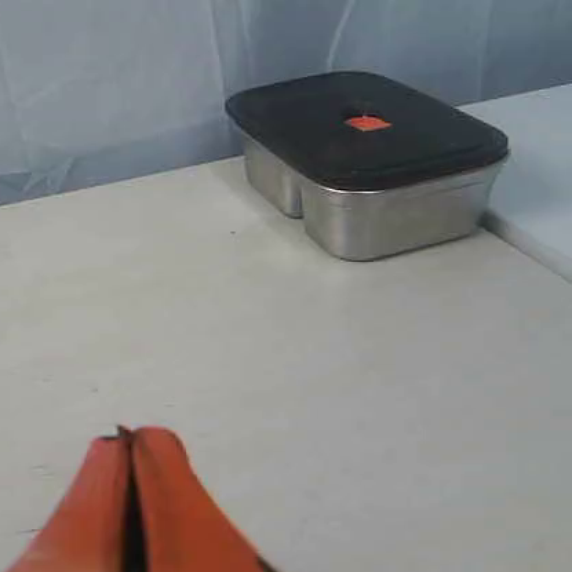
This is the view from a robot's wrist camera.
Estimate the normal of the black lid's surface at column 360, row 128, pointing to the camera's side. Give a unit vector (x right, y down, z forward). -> x=-0.02, y=-0.83, z=-0.56
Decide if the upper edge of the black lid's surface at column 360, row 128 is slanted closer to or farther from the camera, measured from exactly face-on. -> Farther from the camera
